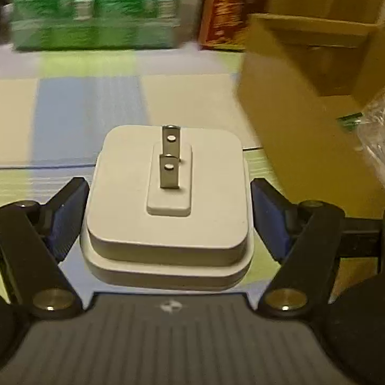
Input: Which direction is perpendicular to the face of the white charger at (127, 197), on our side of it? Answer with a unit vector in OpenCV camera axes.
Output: (0.07, -0.59, -0.80)
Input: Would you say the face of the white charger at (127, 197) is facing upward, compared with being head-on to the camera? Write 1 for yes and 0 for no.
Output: 1
